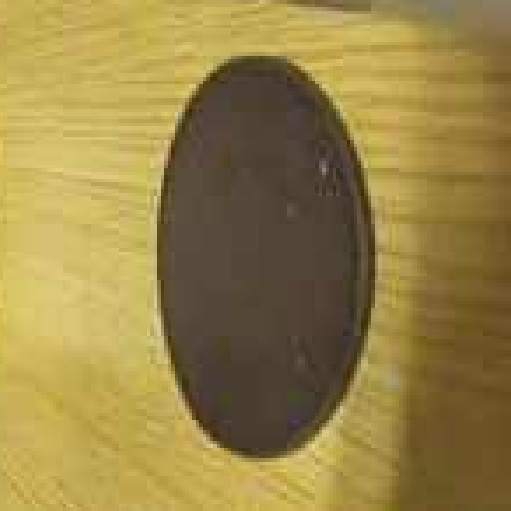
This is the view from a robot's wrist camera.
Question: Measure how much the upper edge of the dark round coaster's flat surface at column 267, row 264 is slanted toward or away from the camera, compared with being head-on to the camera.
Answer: 6° toward

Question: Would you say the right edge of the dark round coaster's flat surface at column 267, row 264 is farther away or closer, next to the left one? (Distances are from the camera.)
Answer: closer

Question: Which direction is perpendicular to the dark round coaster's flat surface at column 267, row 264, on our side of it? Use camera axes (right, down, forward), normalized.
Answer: x=-0.84, y=0.06, z=-0.54

